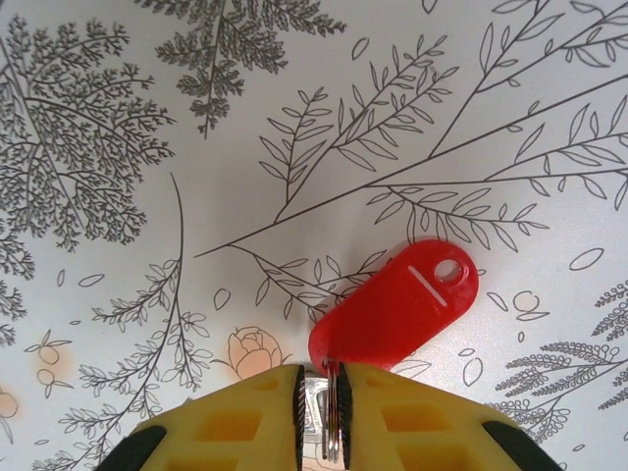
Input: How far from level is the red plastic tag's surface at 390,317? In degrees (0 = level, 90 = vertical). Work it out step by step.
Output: Normal (right, down, forward): [-0.16, 0.28, -0.95]
Up: [-0.14, 0.29, -0.95]
Result: 1°
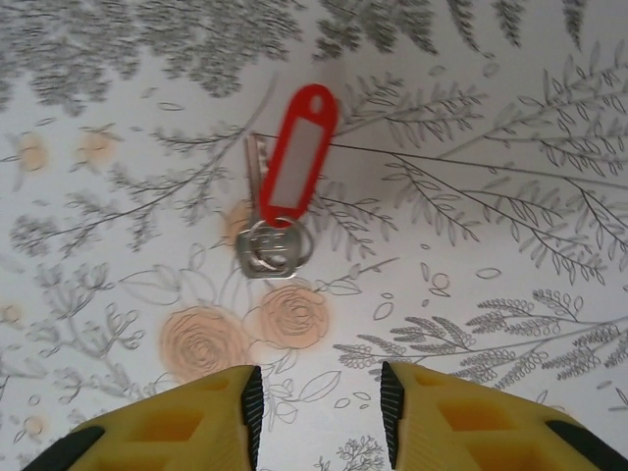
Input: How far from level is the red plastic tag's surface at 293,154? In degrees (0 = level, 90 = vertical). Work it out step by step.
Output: Normal (right, down, forward): [0.68, 0.38, -0.62]
Up: [-0.15, 0.18, -0.97]
Result: 55°
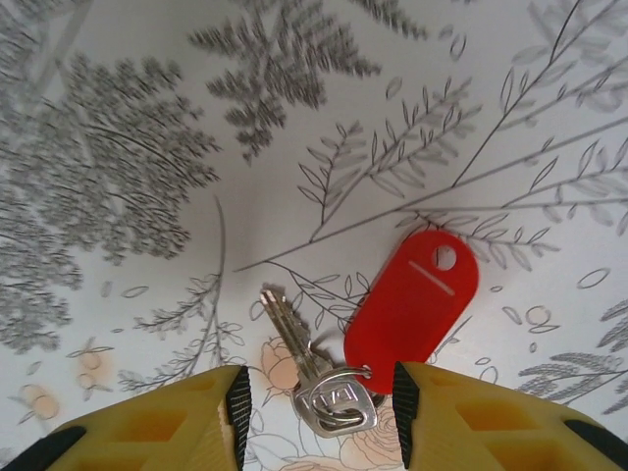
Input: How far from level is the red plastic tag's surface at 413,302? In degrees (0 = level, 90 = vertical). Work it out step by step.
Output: Normal (right, down, forward): [-0.25, 0.17, -0.95]
Up: [-0.14, 0.28, -0.95]
Result: 9°
